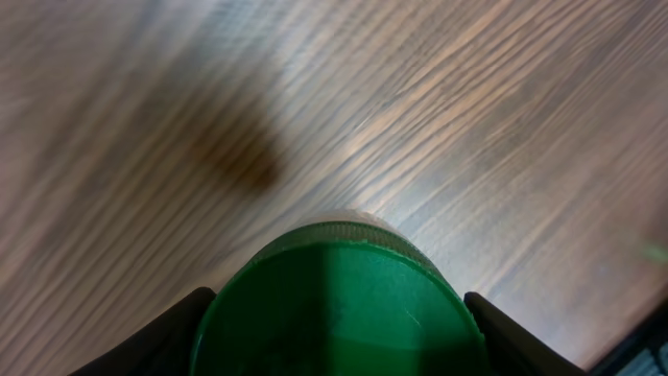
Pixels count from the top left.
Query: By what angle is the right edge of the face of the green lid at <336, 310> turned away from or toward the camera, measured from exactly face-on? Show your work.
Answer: Normal (right, down, forward): x=0.00, y=0.04, z=-1.00
Result: 0°
